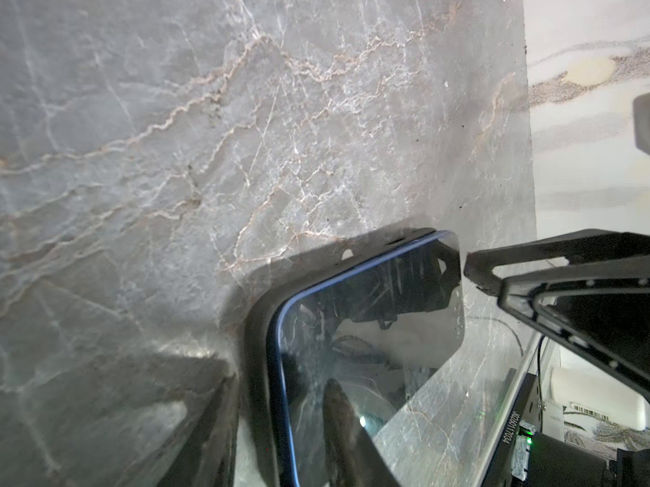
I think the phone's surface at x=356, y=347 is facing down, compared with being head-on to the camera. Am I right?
Yes.
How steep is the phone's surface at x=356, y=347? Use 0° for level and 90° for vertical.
3°.
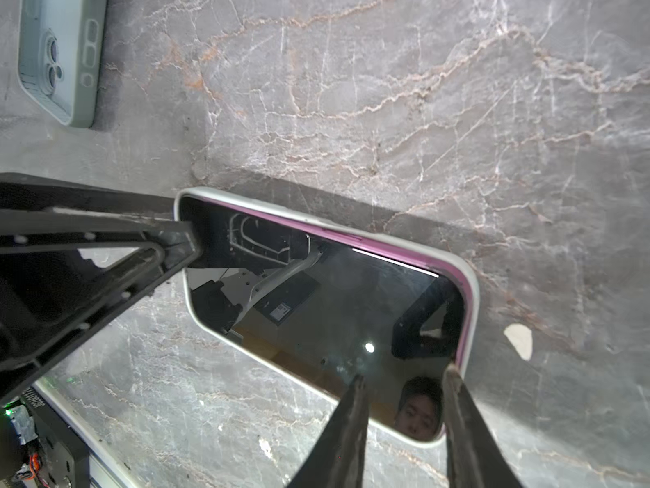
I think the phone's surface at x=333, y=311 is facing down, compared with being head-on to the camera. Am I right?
Yes.
